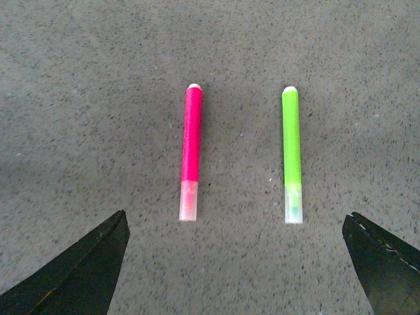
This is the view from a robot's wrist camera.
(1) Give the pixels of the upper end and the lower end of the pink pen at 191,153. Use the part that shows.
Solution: 195,84 and 187,221
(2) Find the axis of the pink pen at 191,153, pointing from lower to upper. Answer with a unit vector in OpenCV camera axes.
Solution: (0.04, -0.97, 0.23)
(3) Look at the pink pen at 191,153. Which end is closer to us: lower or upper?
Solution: the lower end
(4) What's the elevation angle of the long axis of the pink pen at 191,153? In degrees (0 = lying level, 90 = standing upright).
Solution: 0°
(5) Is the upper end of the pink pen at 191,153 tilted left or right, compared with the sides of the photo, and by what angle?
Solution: 3° right
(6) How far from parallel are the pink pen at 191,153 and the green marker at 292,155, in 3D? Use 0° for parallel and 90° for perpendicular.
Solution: 2°
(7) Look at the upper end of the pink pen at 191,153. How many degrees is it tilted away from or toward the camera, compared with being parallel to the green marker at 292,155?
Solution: 2° away from the camera
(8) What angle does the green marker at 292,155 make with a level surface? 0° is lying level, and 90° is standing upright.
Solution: 2°
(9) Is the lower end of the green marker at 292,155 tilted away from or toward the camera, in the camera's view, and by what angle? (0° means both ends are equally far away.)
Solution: 12° toward the camera
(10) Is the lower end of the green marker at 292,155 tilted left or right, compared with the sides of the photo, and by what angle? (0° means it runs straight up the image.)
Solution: 2° right
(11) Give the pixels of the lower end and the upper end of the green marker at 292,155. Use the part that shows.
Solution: 294,223 and 289,86
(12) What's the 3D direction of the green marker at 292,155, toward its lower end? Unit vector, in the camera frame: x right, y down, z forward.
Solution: (-0.03, 0.98, -0.20)
